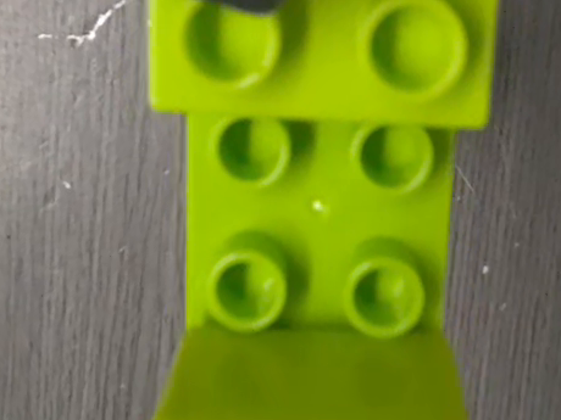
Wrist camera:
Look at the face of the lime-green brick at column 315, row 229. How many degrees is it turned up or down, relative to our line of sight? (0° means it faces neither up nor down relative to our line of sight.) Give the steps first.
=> Normal (right, down, forward): [-0.04, 0.37, -0.93]
Result: Down by 23°
